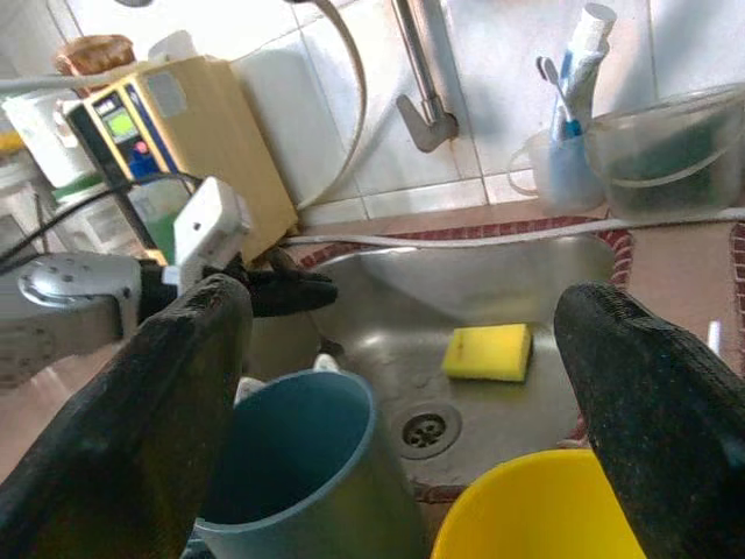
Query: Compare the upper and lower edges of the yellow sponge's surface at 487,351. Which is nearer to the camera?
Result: the lower edge
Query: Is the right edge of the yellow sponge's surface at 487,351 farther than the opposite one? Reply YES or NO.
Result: NO
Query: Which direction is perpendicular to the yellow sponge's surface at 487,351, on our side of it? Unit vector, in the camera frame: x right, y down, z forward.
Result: (-0.50, -0.59, -0.63)
